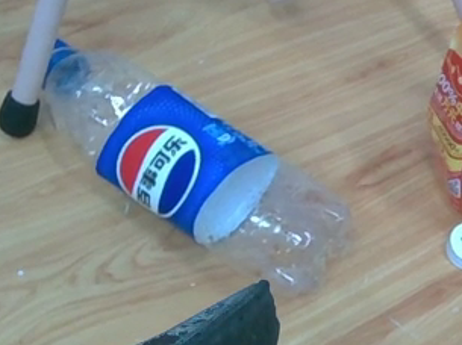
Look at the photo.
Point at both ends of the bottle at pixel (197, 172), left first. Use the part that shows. (40, 60) and (330, 267)
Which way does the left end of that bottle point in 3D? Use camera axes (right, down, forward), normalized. x=-0.69, y=-0.51, z=0.52
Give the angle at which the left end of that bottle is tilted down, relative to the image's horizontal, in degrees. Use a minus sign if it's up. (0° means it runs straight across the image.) -35
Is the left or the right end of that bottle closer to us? right
